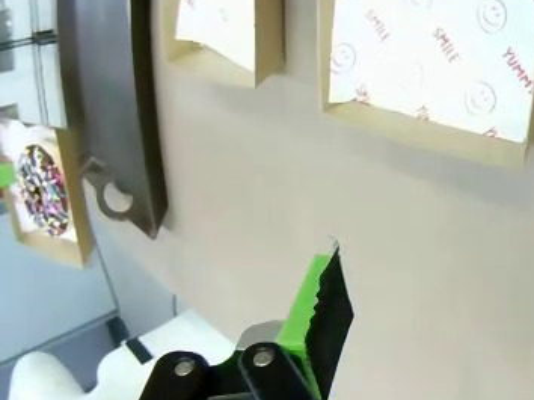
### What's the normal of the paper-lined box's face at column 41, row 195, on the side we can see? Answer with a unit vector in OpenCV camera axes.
(-0.51, 0.28, -0.81)

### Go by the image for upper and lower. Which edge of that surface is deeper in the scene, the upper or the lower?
lower

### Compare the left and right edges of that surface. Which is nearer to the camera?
right

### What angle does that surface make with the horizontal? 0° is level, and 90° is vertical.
23°

